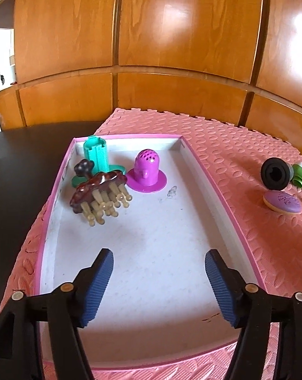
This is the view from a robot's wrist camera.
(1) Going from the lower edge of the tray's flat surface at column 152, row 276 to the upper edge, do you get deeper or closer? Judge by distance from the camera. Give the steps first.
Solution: Normal (right, down, forward): x=0.07, y=-0.73, z=-0.68
Result: Deeper.
